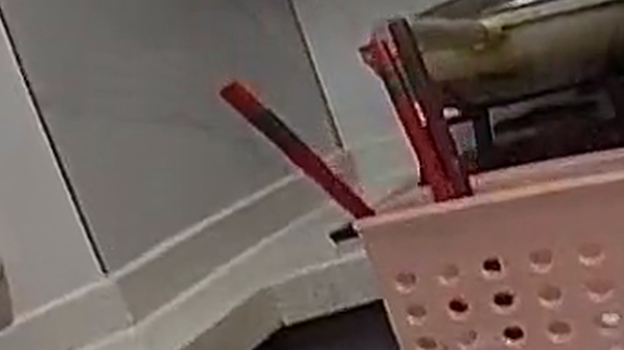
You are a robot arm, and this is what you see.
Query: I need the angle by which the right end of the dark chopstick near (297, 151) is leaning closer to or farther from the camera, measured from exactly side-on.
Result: 6 degrees farther from the camera
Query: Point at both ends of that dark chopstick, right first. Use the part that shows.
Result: (368, 220) and (225, 83)
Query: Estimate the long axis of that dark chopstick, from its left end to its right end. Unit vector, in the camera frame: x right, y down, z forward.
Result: x=0.68, y=0.72, z=0.13
